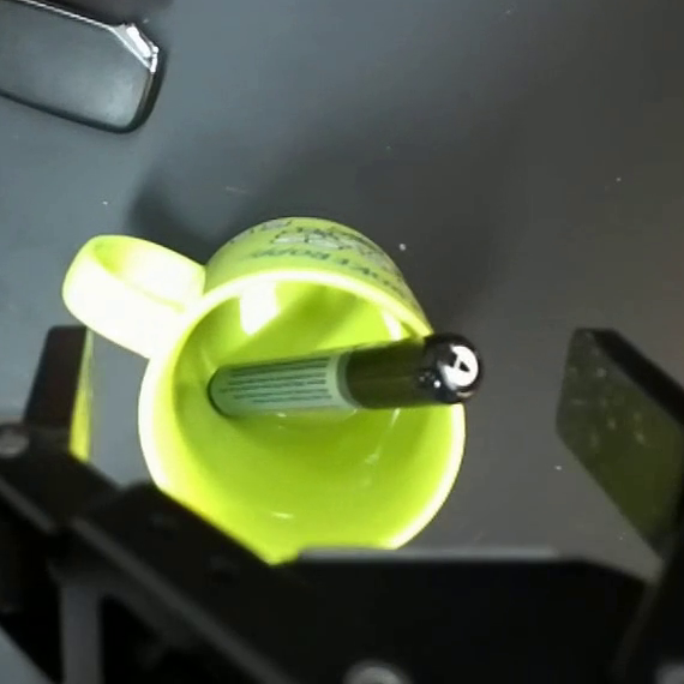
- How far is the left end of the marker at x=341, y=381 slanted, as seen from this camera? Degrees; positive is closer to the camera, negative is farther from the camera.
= -57
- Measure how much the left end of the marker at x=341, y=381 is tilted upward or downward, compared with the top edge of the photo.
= 5 deg down
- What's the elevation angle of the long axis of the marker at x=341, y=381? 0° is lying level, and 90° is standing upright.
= 50 deg
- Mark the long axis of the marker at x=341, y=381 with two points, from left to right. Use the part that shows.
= x=208, y=394 and x=481, y=367
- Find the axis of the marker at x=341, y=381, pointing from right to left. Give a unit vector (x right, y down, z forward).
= (-0.57, 0.10, 0.82)
